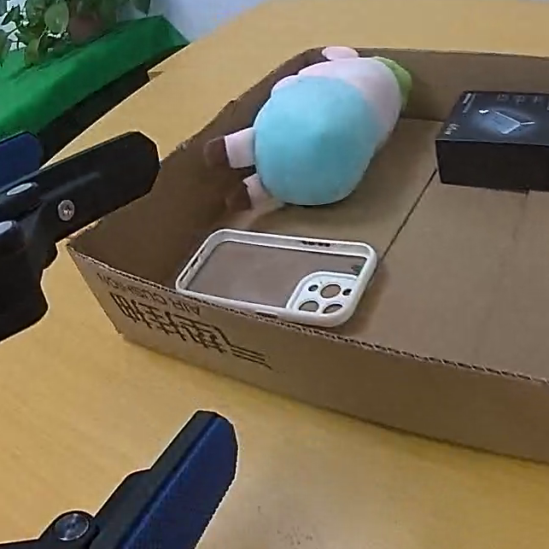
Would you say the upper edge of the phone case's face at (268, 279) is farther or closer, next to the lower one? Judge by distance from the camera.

Farther.

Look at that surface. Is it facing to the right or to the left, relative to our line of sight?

To the left.

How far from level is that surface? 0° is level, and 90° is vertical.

2 deg.

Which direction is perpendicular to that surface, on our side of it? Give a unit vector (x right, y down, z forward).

x=-0.30, y=-0.69, z=-0.66

